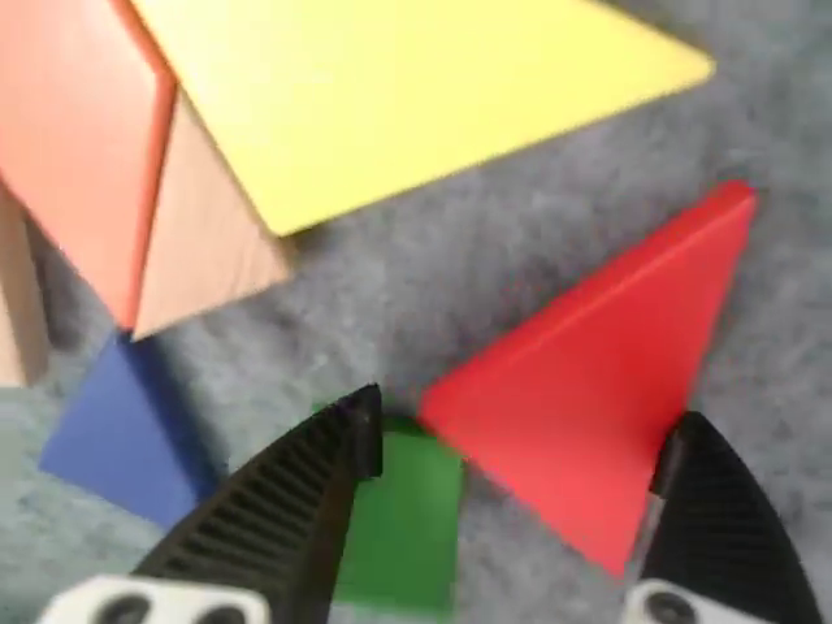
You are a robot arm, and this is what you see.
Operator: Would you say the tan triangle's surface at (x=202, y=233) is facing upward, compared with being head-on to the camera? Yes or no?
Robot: No
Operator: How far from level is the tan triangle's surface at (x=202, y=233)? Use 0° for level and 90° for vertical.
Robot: 3°
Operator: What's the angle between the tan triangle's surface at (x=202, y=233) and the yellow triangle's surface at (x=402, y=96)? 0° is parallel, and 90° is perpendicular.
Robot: 2°
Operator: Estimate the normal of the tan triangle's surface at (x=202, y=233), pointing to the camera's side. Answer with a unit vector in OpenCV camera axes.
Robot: [-0.05, 0.53, -0.84]
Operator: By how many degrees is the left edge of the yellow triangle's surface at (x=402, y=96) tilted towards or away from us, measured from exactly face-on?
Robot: 4° away from us
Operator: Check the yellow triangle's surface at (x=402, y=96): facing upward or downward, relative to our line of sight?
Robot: Downward
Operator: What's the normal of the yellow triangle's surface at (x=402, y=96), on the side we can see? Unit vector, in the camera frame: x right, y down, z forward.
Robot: [-0.06, 0.57, -0.82]
